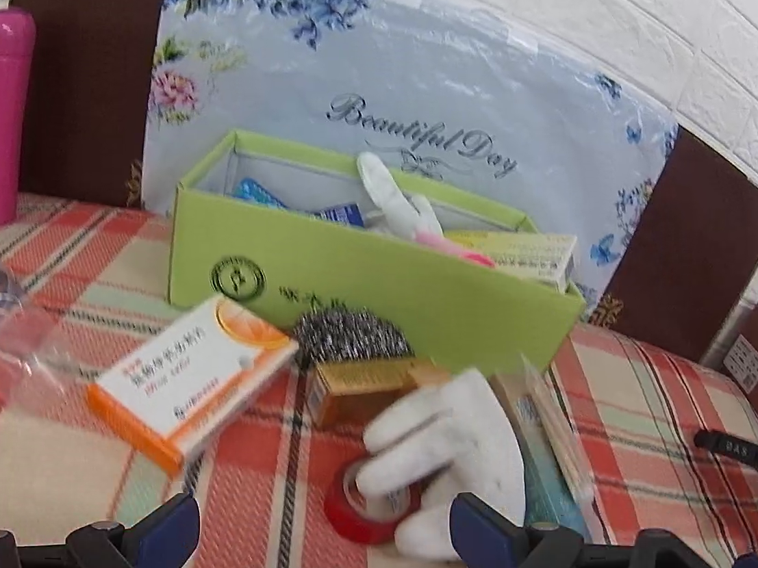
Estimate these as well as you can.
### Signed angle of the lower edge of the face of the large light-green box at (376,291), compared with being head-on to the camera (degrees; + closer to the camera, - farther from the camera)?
-31

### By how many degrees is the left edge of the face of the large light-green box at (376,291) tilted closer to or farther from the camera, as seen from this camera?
closer by 1 degree

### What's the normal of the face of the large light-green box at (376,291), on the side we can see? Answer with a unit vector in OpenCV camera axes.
[0.02, 0.51, -0.86]

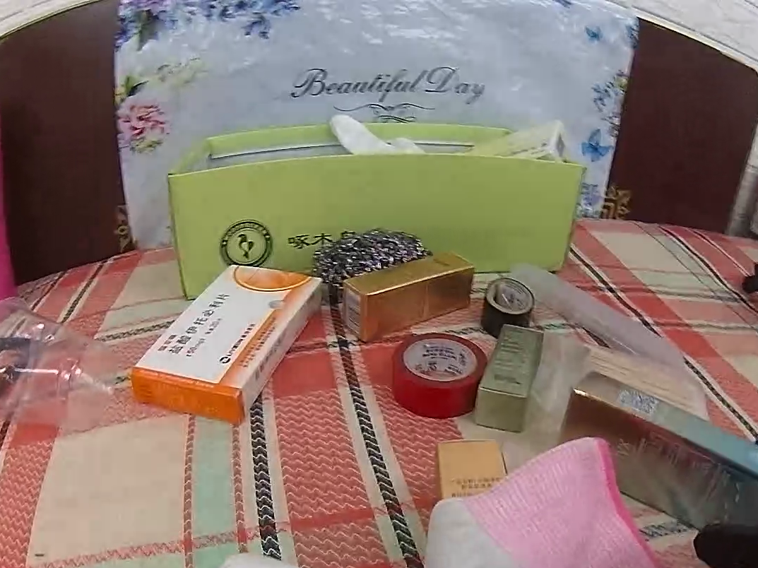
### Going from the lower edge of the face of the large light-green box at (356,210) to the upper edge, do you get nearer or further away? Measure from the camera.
nearer

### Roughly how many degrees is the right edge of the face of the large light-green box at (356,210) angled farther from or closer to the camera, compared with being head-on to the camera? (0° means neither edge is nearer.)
farther by 7 degrees

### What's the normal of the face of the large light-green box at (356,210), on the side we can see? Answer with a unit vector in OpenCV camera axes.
[0.16, 0.44, -0.89]

